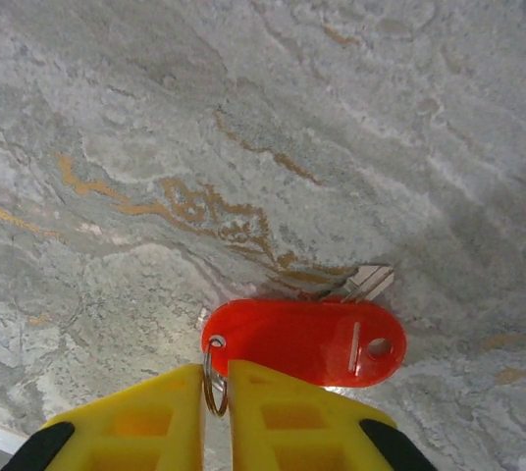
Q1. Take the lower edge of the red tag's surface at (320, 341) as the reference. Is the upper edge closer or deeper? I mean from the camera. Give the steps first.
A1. Normal (right, down, forward): (0.05, 0.19, -0.98)
Result: Closer.

